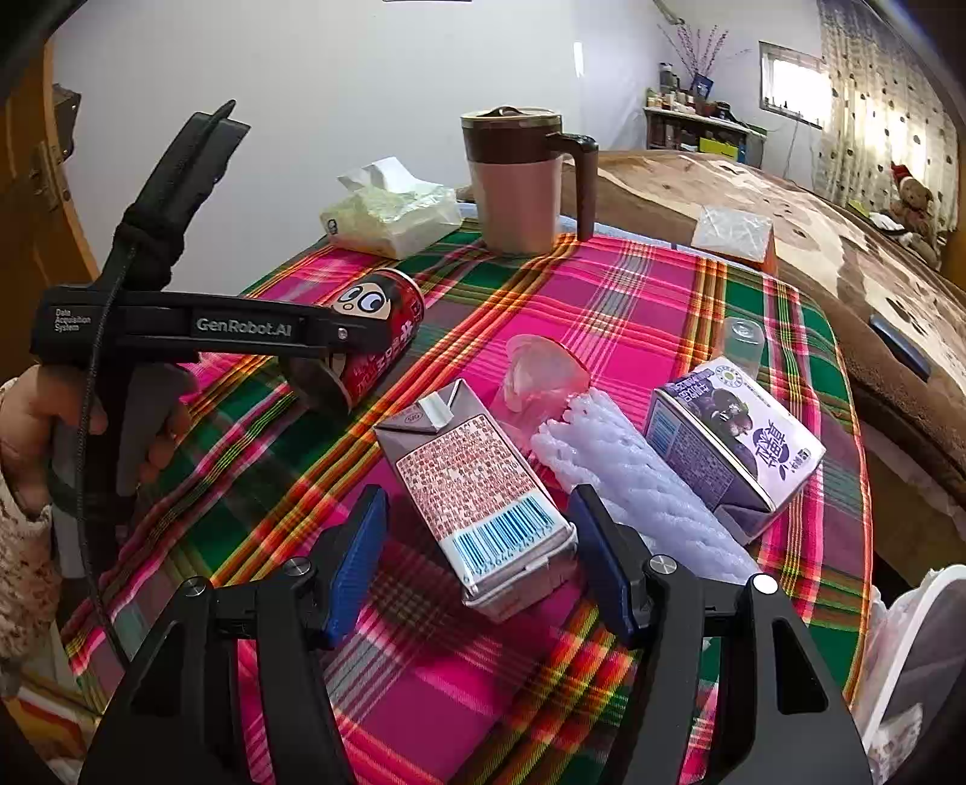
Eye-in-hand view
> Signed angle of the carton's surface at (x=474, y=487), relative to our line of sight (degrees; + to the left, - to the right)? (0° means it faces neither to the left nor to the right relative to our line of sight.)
8
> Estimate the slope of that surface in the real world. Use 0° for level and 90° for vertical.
5°
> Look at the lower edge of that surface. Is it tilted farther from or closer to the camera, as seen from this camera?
Closer
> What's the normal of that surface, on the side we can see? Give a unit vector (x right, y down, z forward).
(-0.11, -0.65, -0.75)
